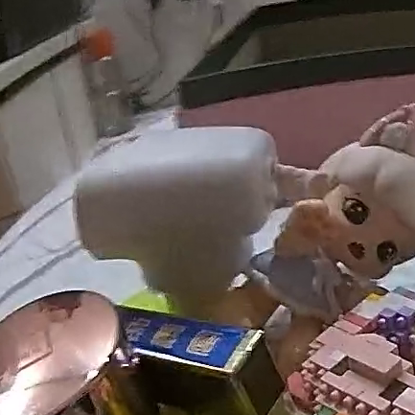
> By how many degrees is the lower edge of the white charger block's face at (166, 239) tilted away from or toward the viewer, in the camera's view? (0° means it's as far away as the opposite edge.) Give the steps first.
Normal (right, down, forward): (-0.21, 0.31, -0.93)
Result: 22 degrees away from the viewer
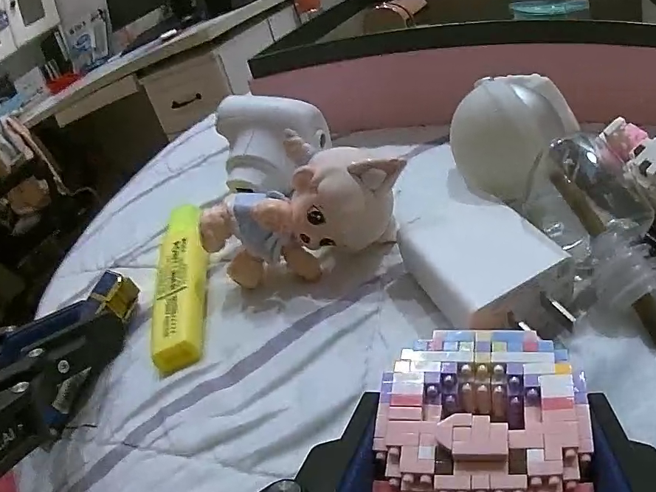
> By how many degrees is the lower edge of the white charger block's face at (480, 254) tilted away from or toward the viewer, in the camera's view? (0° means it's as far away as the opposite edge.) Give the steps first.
Normal (right, down, forward): (-0.34, -0.73, -0.59)
Result: 46 degrees toward the viewer
